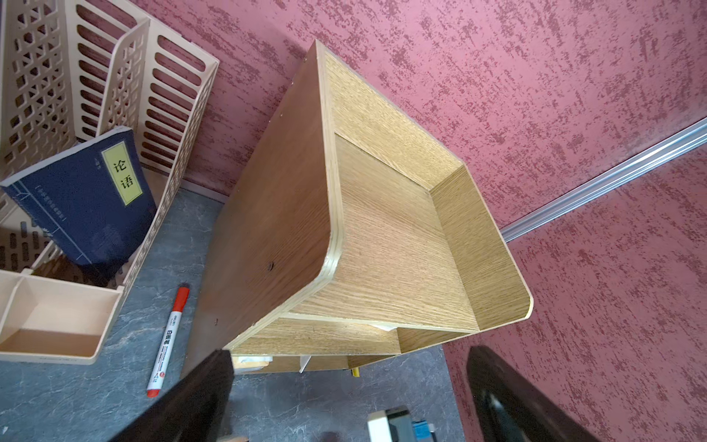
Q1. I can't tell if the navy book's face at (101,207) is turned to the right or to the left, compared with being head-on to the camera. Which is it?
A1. to the right

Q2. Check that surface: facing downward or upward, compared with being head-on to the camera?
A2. downward

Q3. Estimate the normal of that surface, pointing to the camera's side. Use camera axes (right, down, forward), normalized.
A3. x=0.95, y=0.31, z=0.05

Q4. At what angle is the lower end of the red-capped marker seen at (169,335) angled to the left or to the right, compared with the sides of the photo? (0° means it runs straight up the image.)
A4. 17° to the left

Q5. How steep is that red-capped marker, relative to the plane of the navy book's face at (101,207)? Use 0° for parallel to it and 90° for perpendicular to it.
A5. 18°

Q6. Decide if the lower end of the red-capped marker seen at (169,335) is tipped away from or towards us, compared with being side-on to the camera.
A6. towards us

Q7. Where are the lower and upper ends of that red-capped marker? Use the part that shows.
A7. (150,398) and (185,283)

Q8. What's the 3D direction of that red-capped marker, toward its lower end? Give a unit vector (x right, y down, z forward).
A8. x=0.09, y=0.80, z=-0.59

